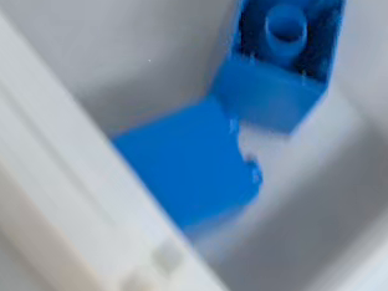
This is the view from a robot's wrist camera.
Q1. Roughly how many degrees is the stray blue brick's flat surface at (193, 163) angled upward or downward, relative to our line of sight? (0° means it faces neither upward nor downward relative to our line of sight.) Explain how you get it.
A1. Normal (right, down, forward): (0.18, -0.31, -0.93)
Result: 17 degrees upward.

